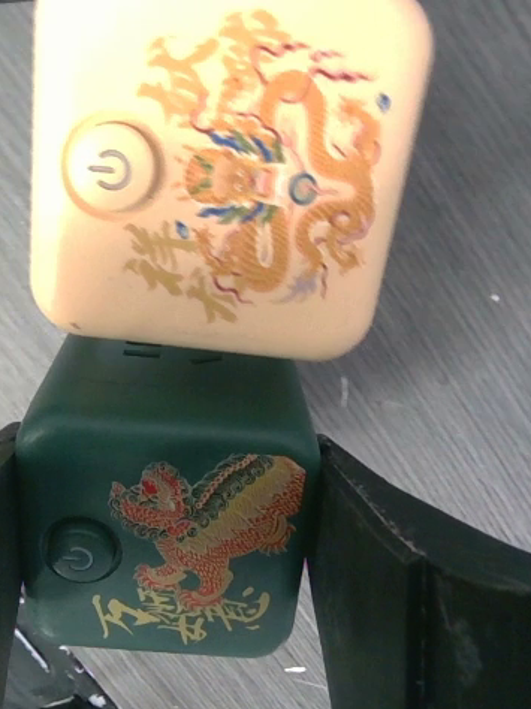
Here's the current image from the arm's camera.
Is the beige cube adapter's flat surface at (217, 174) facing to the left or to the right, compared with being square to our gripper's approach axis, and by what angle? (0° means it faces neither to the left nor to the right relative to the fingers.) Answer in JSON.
{"direction": "left", "degrees": 1}
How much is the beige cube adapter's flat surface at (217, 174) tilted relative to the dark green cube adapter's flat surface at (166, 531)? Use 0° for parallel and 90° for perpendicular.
1°
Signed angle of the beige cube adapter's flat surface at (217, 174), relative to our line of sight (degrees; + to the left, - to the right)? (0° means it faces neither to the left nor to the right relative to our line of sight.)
-2
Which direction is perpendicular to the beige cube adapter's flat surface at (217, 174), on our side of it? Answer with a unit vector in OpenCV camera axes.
x=0.10, y=0.38, z=-0.92
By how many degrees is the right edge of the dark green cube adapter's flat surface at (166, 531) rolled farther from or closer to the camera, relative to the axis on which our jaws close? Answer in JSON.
{"direction": "closer", "degrees": 2}
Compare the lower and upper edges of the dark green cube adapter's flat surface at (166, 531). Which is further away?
lower
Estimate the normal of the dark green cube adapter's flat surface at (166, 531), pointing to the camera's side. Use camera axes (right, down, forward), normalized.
x=0.08, y=0.37, z=-0.92
